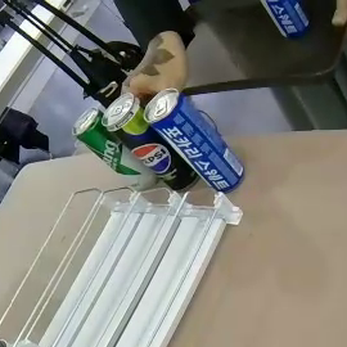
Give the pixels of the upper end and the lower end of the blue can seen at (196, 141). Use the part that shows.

(154, 96) and (235, 187)

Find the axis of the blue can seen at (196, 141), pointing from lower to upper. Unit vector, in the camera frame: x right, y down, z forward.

x=-0.61, y=-0.63, z=-0.47

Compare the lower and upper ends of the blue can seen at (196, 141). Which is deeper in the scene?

Lower.

